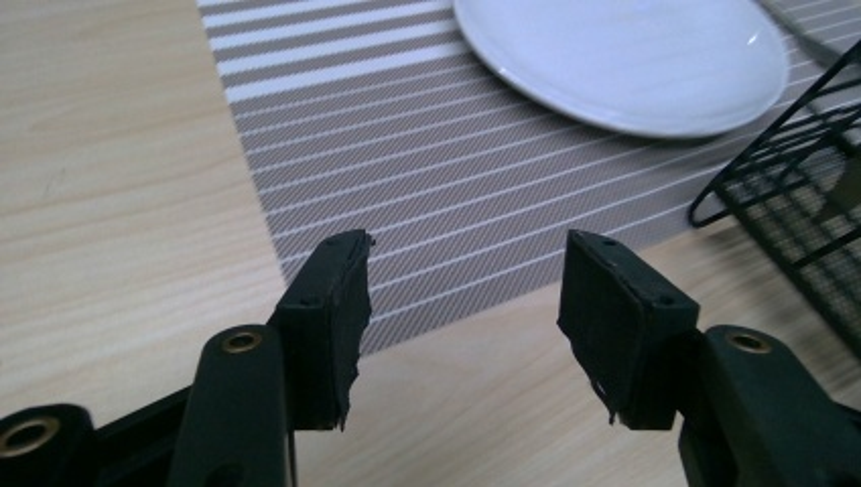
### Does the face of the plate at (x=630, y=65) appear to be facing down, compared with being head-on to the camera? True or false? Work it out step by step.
Normal (right, down, forward): x=0.07, y=-0.51, z=-0.86
Result: false

